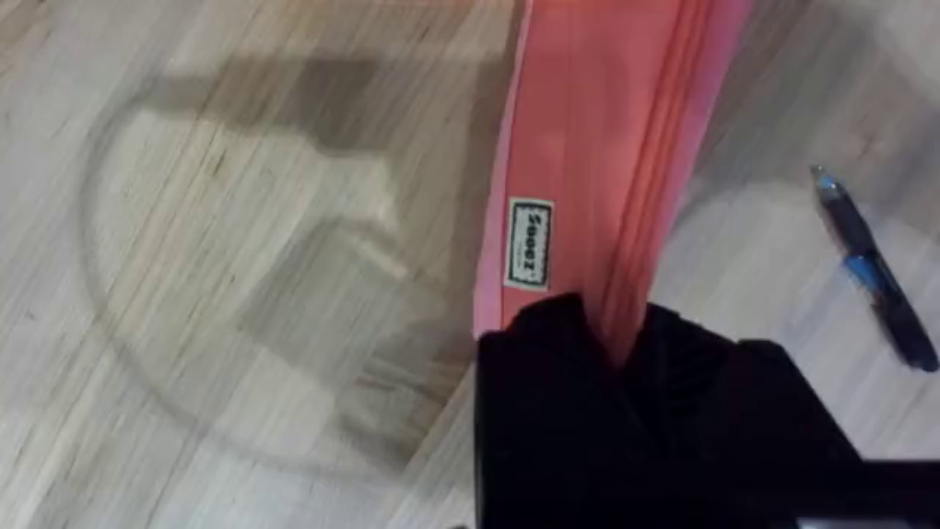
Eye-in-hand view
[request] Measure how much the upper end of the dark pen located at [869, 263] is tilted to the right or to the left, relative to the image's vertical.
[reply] left by 28°
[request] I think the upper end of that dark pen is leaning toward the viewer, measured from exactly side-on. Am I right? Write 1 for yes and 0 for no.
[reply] 1
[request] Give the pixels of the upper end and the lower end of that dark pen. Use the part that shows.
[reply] [816, 164] and [927, 372]
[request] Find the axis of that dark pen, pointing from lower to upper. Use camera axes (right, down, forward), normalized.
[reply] x=-0.59, y=-0.78, z=-0.23
